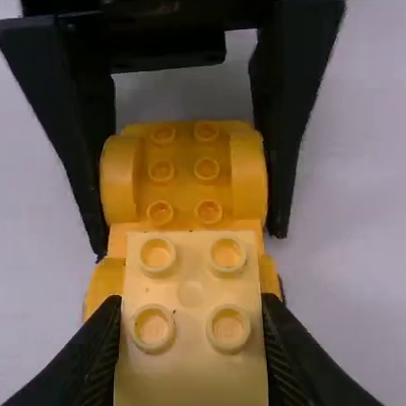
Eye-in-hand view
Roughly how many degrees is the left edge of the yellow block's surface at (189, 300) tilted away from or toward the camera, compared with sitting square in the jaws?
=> away by 1°
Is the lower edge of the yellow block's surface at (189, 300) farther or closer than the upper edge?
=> closer
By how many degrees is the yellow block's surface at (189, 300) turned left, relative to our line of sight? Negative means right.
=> 3
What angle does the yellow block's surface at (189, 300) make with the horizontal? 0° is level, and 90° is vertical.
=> 4°
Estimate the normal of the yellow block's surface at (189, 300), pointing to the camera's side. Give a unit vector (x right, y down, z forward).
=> (-0.02, -0.46, -0.89)
